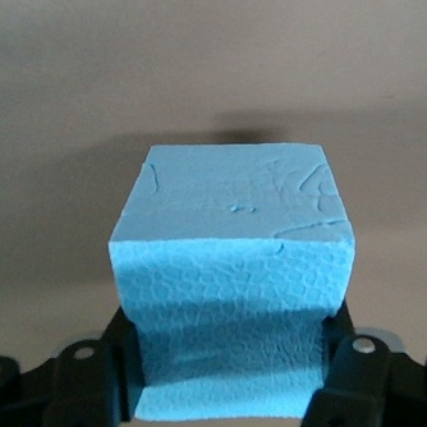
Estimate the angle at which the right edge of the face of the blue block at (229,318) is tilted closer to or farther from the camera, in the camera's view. 3° closer.
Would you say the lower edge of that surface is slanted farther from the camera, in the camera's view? Yes.
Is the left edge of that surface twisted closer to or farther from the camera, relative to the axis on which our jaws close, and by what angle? 1° closer.
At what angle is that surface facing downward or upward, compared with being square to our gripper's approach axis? 17° down.
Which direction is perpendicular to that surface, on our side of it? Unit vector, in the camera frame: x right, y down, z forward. x=-0.07, y=0.56, z=-0.83
